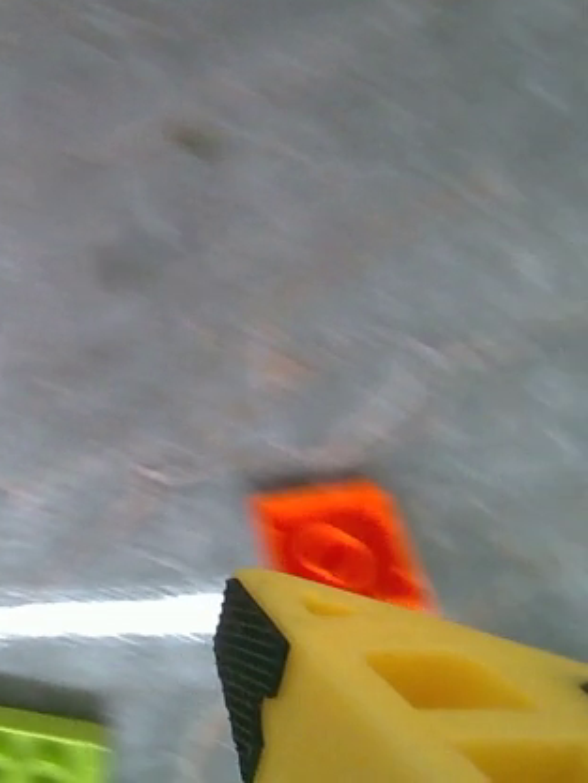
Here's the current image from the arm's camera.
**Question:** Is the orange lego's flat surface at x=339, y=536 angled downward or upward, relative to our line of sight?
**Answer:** Up.

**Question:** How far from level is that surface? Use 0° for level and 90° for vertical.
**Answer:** 40 degrees.

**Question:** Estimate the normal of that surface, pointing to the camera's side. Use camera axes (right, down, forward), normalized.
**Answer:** [-0.03, -0.48, -0.88]

